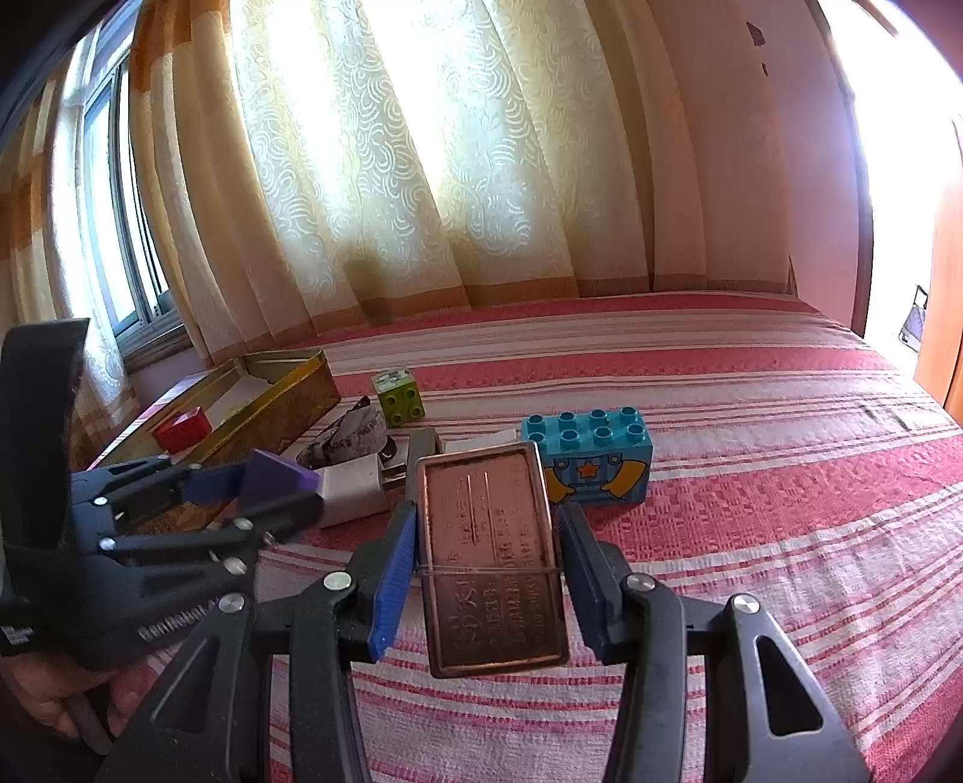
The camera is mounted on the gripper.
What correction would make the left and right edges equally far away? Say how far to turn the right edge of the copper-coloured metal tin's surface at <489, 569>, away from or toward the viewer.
Turn it 8° away from the viewer.
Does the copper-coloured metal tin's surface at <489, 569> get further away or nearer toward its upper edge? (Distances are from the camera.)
Further away.
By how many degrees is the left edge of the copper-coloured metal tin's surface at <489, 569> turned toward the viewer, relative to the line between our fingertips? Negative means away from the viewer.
-8
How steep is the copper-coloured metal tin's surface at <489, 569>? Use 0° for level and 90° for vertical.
22°.
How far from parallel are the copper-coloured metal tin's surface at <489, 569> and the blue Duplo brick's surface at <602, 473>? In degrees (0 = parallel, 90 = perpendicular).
64°.
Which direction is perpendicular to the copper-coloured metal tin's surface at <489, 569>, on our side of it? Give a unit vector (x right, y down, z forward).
[-0.15, -0.62, -0.77]
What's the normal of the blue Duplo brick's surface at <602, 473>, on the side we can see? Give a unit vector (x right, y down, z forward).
[-0.12, 0.43, -0.89]
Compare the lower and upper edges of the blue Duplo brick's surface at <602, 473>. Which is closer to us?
Upper.
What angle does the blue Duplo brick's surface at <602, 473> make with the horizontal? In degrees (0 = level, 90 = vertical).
86°.
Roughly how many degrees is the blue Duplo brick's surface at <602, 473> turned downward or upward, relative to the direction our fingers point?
14° down.
